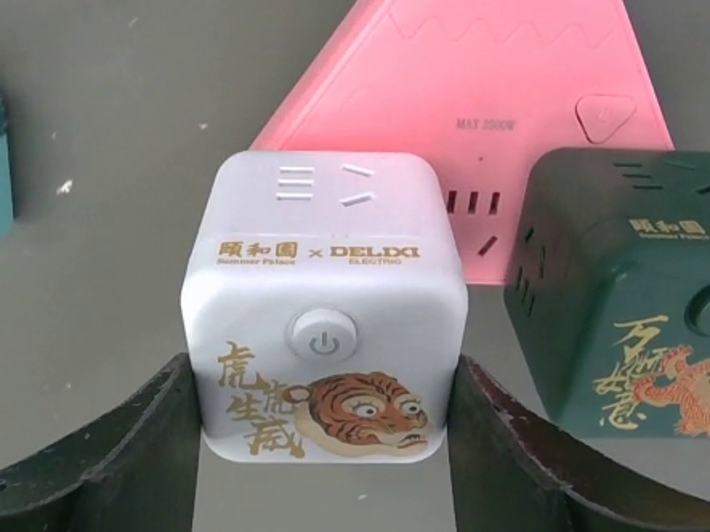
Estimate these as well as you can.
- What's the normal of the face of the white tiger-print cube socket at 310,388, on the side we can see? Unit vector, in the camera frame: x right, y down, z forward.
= (0.04, 0.50, -0.87)
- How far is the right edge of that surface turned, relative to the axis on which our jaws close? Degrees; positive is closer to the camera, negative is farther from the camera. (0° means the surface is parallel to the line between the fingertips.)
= -1
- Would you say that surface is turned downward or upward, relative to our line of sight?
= down
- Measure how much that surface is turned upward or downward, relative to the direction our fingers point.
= up by 19 degrees
